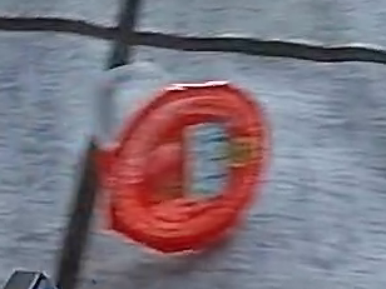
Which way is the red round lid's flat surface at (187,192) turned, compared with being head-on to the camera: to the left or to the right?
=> To the right.
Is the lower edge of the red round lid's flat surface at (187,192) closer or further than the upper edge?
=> Further.
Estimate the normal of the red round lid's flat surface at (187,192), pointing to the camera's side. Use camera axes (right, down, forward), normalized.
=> [0.48, 0.44, -0.76]
